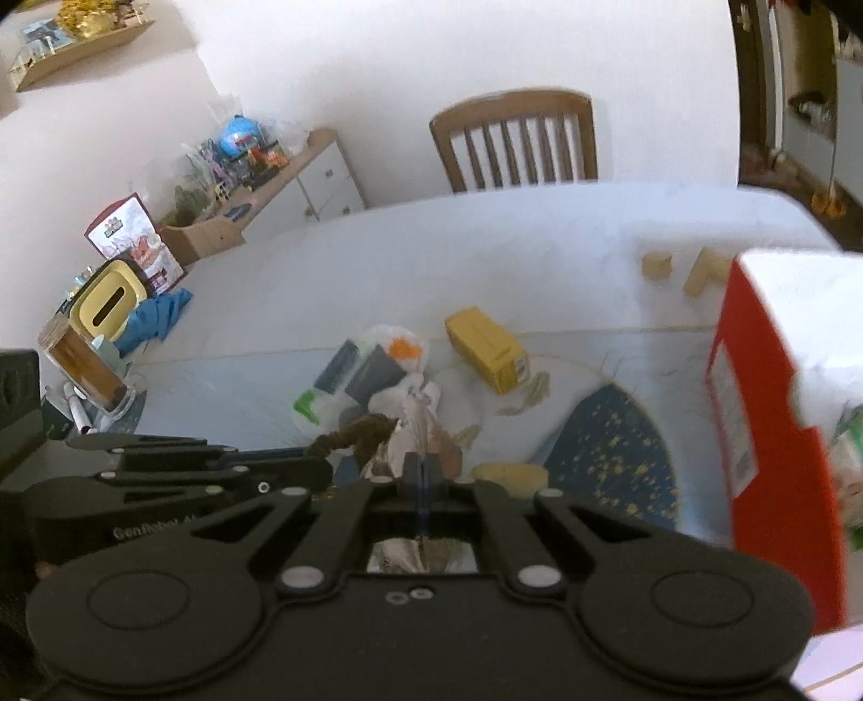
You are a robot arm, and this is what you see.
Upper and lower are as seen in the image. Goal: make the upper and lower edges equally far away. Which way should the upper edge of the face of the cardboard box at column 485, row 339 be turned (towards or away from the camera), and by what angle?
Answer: Turn it towards the camera by 43 degrees.
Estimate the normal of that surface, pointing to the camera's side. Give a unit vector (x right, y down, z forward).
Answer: x=-0.31, y=-0.65, z=-0.70
